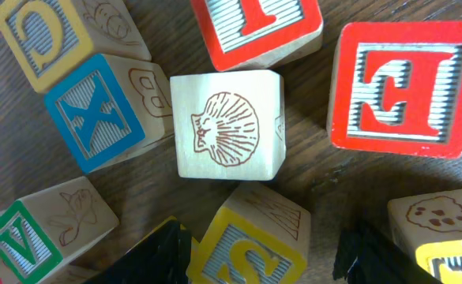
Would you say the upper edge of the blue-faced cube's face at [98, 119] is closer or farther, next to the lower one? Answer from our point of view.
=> closer
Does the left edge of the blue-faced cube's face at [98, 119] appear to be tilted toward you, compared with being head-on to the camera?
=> nope
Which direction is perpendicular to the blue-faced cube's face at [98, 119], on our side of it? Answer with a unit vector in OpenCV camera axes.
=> x=-0.32, y=0.19, z=-0.93
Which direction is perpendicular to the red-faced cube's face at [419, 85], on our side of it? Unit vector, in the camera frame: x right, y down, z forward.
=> x=-0.31, y=0.18, z=-0.94
